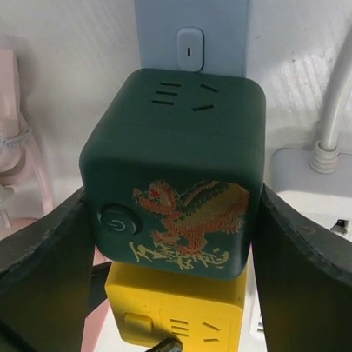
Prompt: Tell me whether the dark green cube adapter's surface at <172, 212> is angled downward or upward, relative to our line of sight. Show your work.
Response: Normal (right, down, forward): (-0.18, 0.61, -0.77)
Result: Down.

